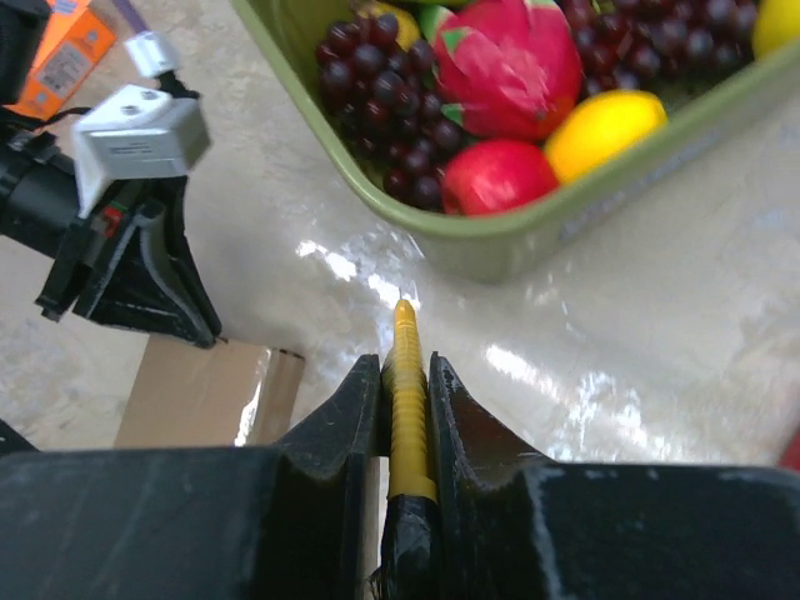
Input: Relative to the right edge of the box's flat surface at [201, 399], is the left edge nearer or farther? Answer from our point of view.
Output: Farther
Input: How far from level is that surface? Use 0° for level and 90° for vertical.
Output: 1 degree
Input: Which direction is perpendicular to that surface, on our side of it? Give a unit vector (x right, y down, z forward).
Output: [-0.20, -0.22, -0.95]
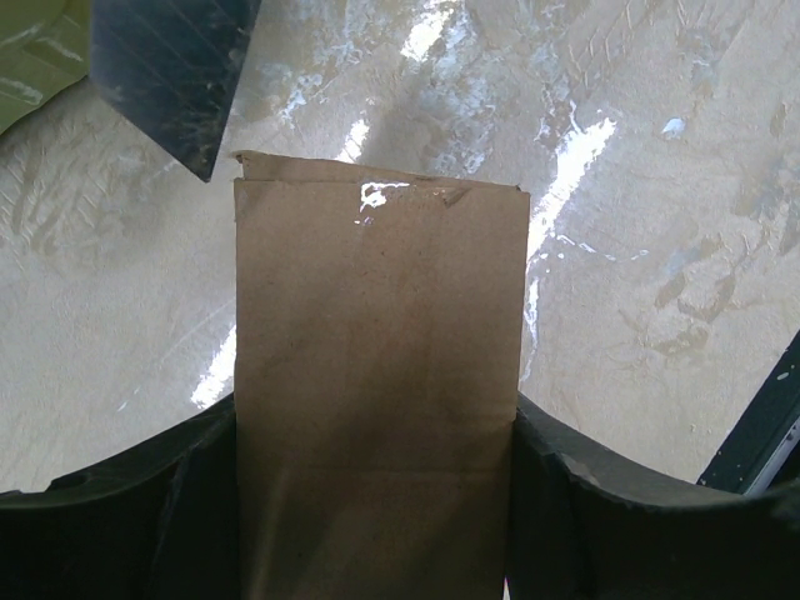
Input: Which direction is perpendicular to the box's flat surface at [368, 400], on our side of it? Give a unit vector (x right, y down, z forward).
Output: [0.02, 0.11, -0.99]
